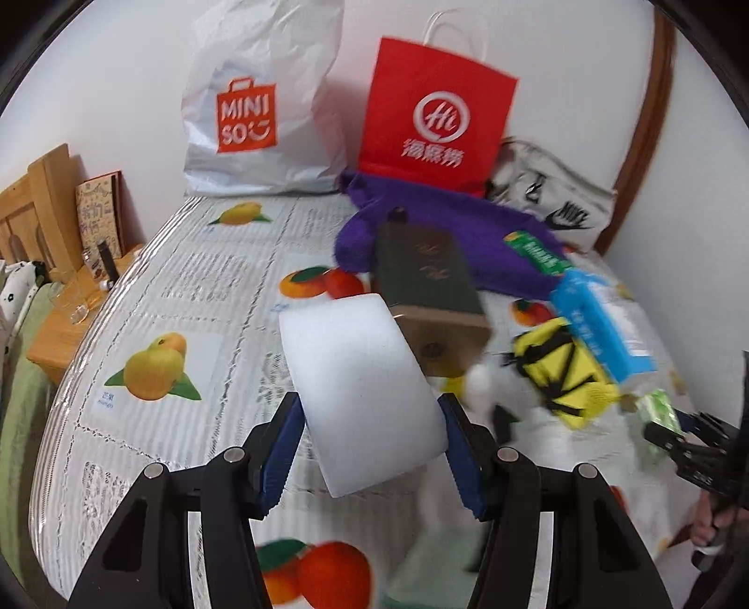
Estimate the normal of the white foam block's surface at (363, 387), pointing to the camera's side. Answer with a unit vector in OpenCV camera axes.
x=0.11, y=-0.54, z=-0.84
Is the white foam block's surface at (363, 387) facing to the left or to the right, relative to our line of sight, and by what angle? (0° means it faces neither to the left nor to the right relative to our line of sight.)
4 degrees right
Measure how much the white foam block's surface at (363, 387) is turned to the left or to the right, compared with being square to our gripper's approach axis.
6 degrees right
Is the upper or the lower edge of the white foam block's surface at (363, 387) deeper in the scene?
Upper
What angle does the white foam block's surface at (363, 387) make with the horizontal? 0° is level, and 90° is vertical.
14 degrees
